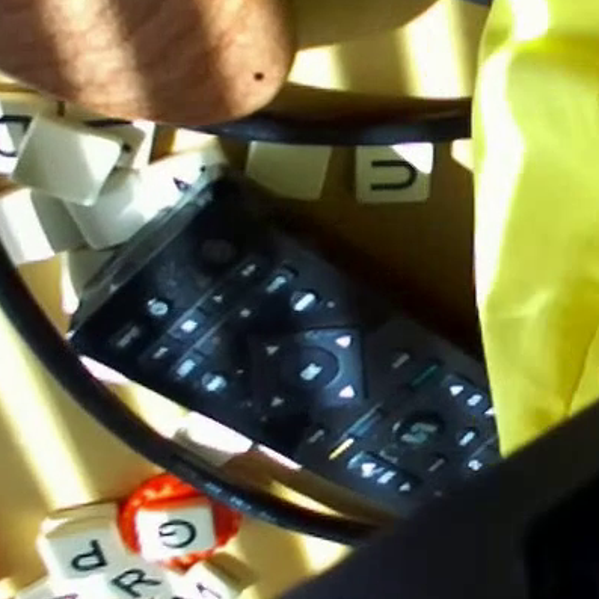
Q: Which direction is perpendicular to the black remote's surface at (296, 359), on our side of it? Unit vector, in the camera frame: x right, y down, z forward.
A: [-0.02, 0.53, -0.85]
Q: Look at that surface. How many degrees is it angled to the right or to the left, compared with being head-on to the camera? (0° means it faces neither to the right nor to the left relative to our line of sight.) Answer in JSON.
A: {"direction": "left", "degrees": 1}
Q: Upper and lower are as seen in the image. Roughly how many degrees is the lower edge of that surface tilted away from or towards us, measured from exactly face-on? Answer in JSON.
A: {"direction": "away", "degrees": 35}
